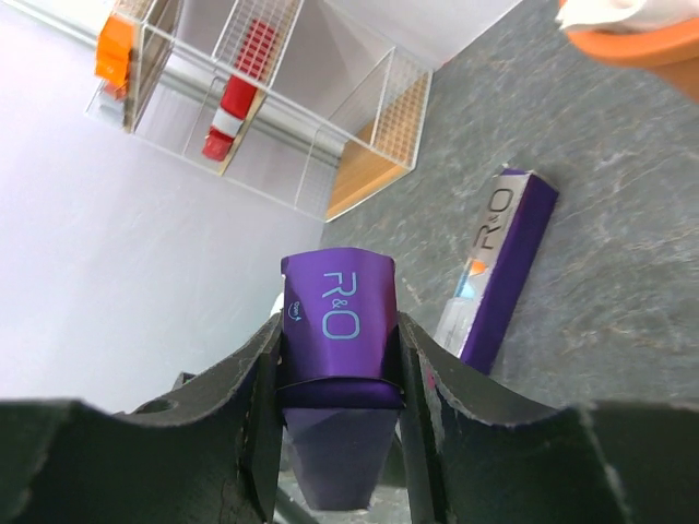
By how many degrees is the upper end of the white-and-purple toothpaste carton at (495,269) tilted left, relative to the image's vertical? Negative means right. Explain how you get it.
Ends: upper (532,172); lower (459,363)
Result: -21
